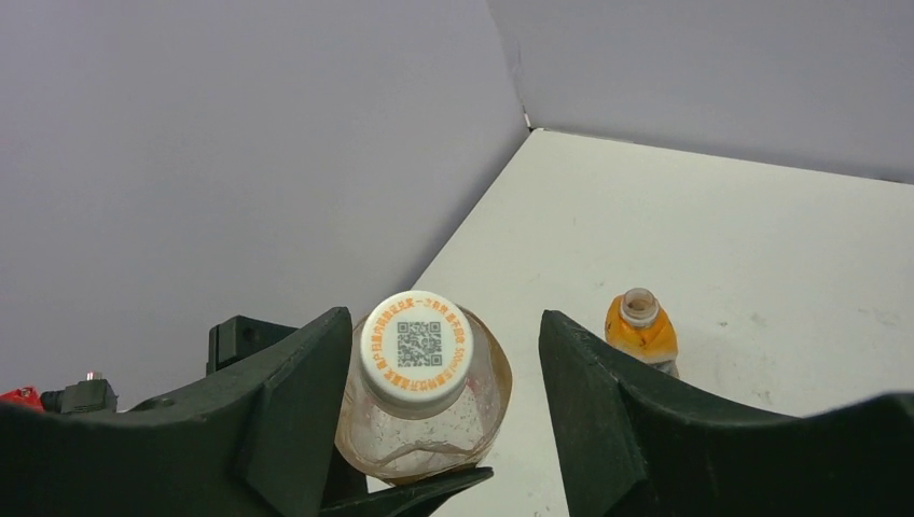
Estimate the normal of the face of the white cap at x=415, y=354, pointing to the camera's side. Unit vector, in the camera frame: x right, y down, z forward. (0.16, -0.52, -0.84)
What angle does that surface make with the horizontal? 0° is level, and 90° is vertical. 32 deg
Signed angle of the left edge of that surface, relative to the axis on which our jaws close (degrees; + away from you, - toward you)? -9
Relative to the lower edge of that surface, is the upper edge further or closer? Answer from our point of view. Further
